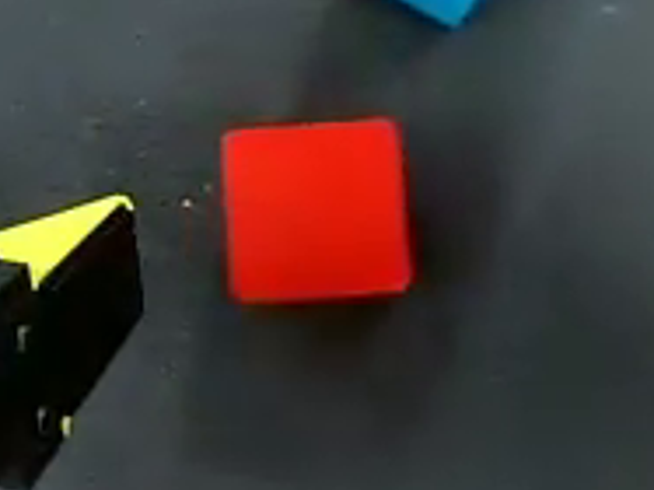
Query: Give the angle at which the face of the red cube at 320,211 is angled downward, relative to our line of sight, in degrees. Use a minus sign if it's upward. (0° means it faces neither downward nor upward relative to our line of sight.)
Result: -8
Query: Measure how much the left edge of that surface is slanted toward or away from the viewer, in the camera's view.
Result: 5° away
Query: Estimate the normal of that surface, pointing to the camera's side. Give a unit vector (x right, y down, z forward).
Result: x=-0.08, y=-0.10, z=-0.99
